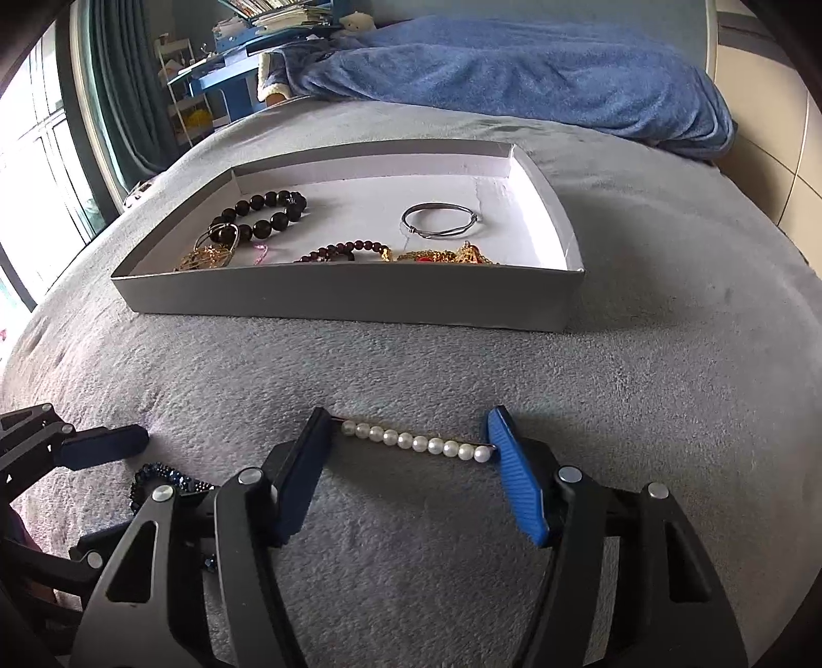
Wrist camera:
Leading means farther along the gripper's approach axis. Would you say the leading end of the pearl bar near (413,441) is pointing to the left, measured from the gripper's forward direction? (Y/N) Y
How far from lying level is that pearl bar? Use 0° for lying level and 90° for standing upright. 2°
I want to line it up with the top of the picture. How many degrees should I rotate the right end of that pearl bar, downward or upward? turn it 11° upward
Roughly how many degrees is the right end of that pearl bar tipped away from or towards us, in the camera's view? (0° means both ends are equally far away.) 9° towards us
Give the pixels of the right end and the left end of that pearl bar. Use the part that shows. (494,455) and (333,423)
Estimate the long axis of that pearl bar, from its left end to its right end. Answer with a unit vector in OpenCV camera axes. [0.97, 0.13, -0.21]
